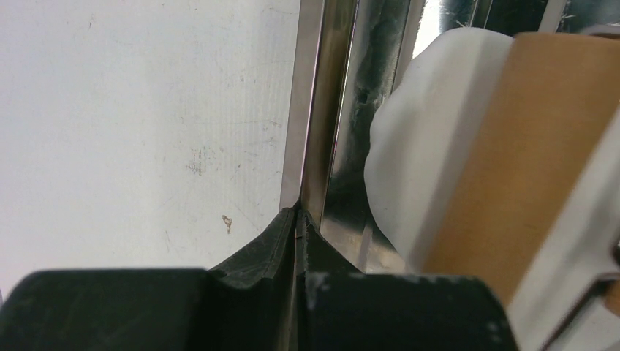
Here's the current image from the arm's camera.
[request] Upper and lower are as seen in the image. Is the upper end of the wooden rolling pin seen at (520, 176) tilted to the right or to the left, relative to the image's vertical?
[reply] To the right
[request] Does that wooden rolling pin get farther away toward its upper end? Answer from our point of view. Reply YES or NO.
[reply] NO
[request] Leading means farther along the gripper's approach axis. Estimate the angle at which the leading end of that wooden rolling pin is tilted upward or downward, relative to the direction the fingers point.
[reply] 63 deg upward
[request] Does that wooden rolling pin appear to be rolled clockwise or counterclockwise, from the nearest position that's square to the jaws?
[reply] Clockwise
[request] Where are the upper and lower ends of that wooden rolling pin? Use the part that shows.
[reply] (591, 35) and (461, 291)
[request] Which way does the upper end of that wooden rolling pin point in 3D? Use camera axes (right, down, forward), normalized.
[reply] x=0.19, y=-0.90, z=-0.39
